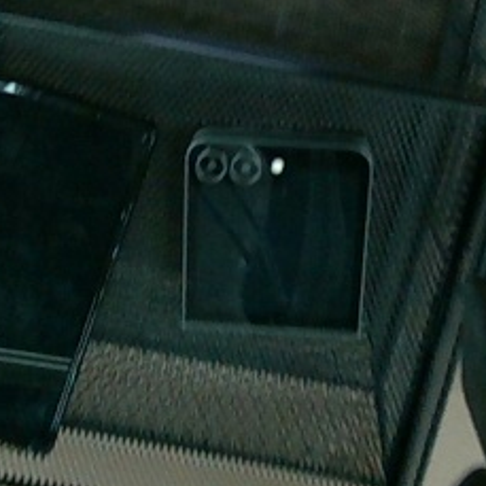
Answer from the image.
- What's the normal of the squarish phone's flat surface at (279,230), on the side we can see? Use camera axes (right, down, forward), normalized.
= (-0.08, 0.48, -0.88)
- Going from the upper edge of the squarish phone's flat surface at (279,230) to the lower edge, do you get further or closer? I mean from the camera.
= Further.
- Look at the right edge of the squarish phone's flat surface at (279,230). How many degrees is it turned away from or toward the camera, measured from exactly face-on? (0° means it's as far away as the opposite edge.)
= 2 degrees toward.
